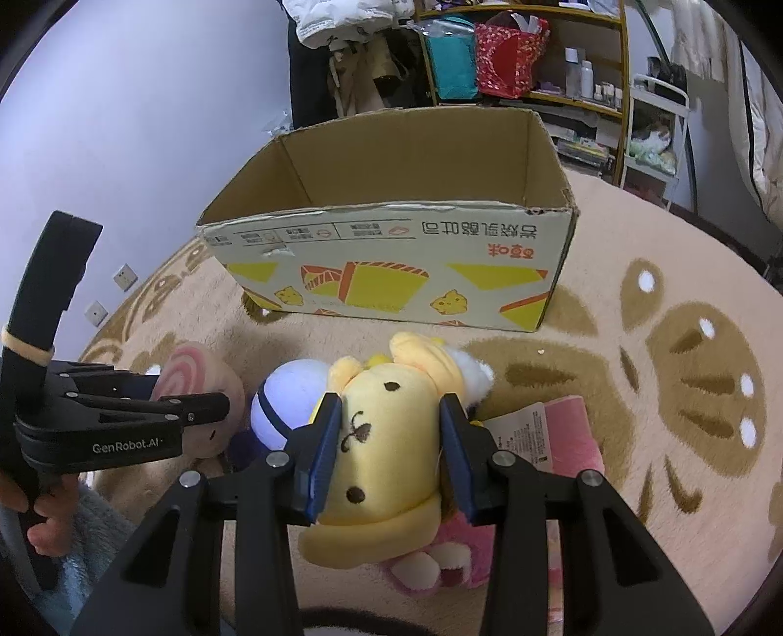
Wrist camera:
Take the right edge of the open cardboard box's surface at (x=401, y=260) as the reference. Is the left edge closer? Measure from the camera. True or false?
False
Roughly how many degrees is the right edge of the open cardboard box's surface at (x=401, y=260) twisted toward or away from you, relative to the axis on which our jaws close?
12 deg toward me
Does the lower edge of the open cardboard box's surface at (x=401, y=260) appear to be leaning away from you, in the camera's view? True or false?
True
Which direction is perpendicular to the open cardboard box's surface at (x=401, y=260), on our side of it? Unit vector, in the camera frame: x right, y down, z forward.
x=-0.21, y=0.85, z=-0.48
